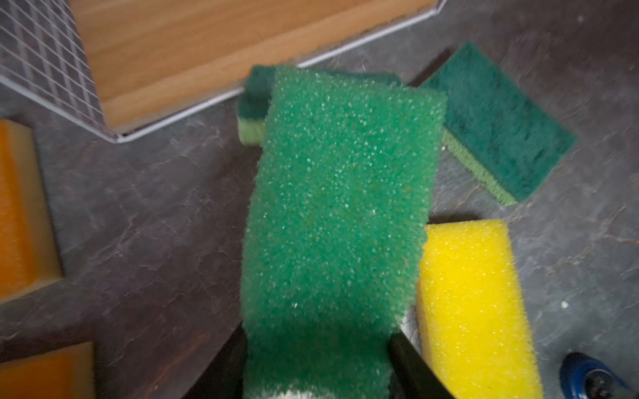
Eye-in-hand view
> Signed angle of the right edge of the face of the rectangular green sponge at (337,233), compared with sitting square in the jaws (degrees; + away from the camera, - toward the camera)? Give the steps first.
Normal (right, down, forward): (0.03, -0.16, -0.99)
Line between the fingertips: (1.00, 0.00, 0.02)
Result: 0
